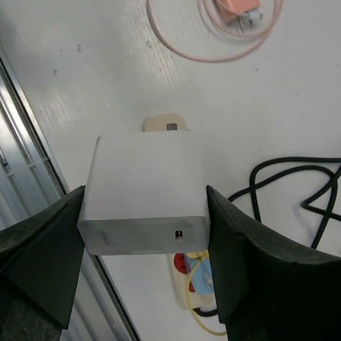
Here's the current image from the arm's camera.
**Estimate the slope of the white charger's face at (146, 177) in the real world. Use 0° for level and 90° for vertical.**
53 degrees

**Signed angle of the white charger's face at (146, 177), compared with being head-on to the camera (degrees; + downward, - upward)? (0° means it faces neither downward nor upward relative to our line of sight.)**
-42

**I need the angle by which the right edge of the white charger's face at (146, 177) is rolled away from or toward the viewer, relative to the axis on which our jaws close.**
Toward by 3 degrees

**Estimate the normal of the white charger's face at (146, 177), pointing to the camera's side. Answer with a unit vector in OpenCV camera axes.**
(-0.03, -0.69, -0.73)

